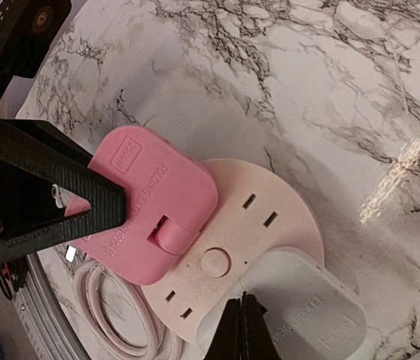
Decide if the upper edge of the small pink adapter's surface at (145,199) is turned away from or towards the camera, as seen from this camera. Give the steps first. Normal (right, down, forward): [0.03, 0.18, -0.98]
Result: Towards
